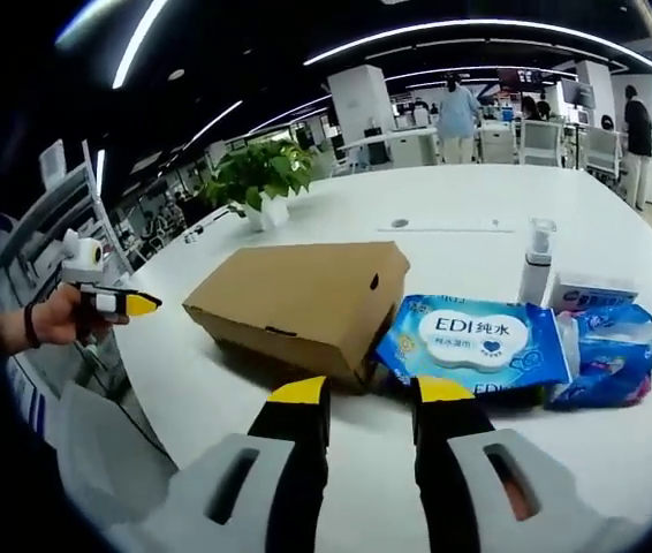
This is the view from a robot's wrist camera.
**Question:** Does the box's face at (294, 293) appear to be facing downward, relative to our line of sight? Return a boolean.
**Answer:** false

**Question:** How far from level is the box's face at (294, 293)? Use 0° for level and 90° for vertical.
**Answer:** 3 degrees

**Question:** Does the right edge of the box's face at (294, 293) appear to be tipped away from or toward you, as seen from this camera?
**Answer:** toward me

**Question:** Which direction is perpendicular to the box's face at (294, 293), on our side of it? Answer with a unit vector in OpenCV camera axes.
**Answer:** (-0.35, -0.75, -0.56)

